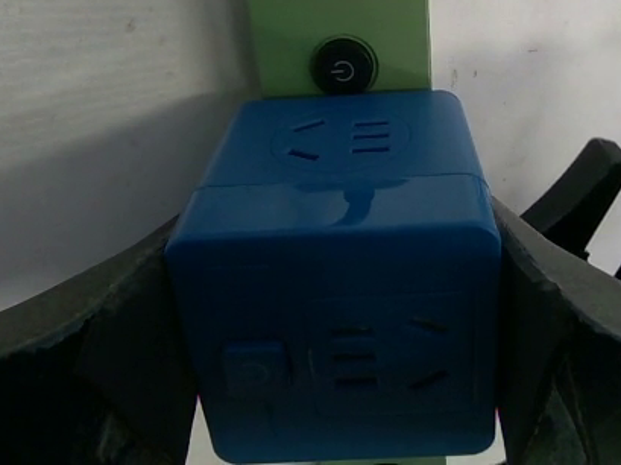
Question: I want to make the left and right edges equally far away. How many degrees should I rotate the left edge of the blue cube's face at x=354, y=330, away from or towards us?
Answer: turn it towards us by 2°

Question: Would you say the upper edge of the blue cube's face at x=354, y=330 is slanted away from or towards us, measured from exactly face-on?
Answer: towards us

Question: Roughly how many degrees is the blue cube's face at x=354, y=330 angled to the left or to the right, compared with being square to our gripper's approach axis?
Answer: 0°

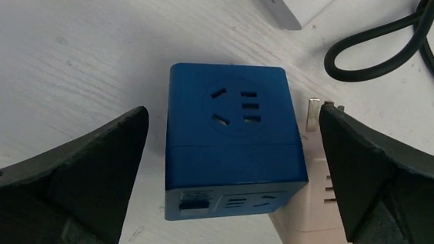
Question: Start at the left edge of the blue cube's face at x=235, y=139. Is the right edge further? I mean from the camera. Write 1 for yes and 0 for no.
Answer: 1

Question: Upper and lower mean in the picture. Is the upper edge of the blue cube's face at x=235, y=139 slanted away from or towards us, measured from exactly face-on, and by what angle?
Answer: away from us by 22°

